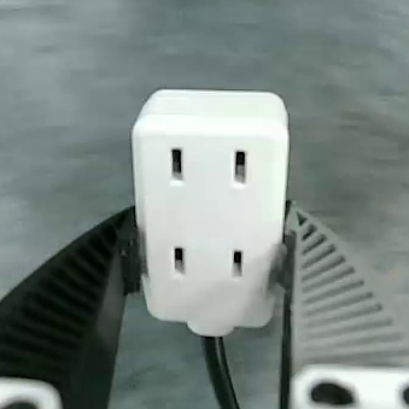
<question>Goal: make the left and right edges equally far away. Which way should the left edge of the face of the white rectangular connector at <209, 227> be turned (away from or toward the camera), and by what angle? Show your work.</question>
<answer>Normal (right, down, forward): x=-0.07, y=0.57, z=-0.82
Result: Turn it 5 degrees toward the camera.</answer>
